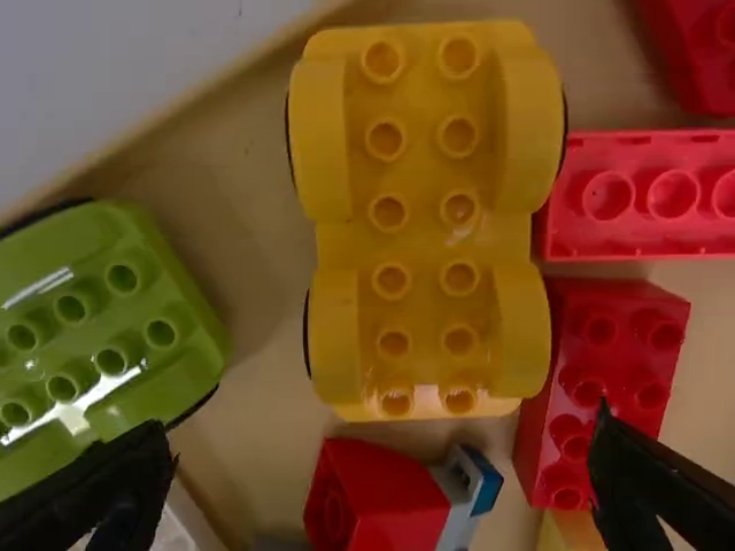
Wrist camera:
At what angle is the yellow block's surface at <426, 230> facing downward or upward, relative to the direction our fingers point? 13° upward.
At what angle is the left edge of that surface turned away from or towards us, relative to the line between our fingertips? 2° away from us.
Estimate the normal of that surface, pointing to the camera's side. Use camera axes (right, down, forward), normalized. x=-0.05, y=0.21, z=-0.98
